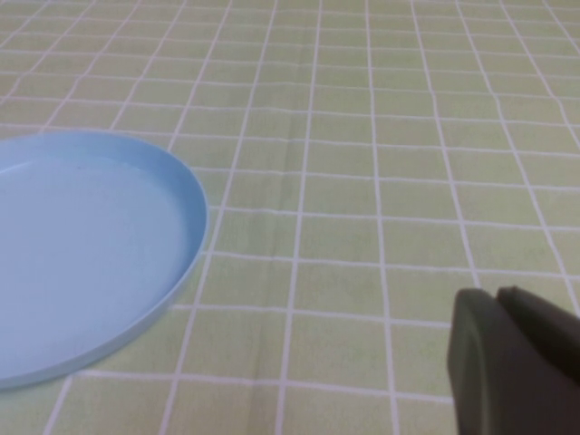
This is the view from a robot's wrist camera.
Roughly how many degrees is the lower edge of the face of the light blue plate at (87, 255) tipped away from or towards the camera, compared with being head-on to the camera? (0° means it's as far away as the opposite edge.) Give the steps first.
Normal (right, down, forward): (0.00, -0.74, -0.68)
Result: 45° towards

